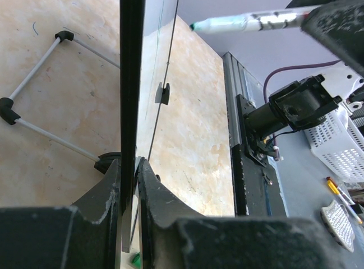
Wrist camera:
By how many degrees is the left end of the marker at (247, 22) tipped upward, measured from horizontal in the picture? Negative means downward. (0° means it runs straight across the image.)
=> -6
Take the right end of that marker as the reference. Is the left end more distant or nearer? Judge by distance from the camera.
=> nearer
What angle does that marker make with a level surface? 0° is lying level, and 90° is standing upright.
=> 38°
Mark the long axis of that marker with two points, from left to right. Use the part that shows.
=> (189, 28) and (318, 15)
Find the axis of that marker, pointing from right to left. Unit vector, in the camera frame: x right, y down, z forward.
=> (-0.96, 0.12, -0.24)
